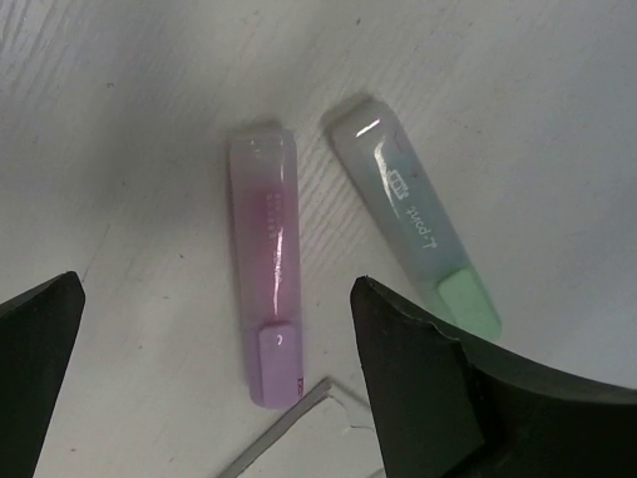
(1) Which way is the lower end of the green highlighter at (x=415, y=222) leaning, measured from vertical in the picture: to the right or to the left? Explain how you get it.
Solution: Ends: lower (x=482, y=344); upper (x=352, y=109)
Result: to the right
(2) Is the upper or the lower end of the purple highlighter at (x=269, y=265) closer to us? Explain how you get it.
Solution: Ends: upper (x=261, y=127); lower (x=276, y=408)
Axis, lower to upper (right, down, forward): (-0.02, -0.95, -0.32)
Result: the upper end
